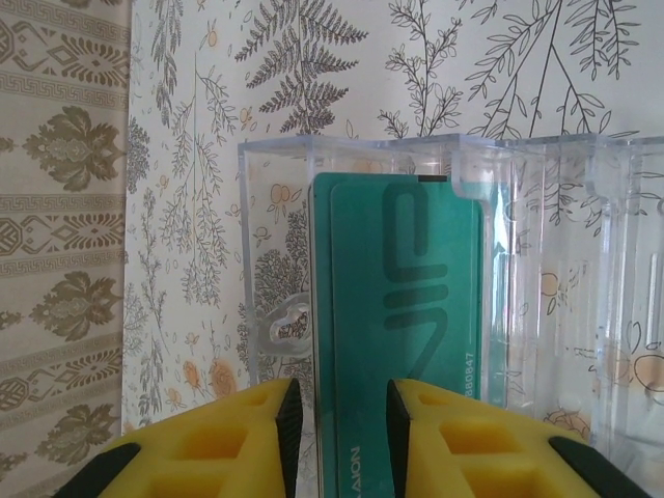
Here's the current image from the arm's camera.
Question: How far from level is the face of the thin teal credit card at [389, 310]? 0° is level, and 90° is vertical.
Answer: 63 degrees

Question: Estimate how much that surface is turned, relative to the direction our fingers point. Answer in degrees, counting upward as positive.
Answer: 20

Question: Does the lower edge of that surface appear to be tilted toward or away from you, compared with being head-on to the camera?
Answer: away

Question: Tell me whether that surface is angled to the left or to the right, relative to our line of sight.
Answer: right

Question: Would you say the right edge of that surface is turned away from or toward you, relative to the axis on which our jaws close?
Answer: away

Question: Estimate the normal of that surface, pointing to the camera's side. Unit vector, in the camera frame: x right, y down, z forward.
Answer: [0.43, 0.09, -0.90]

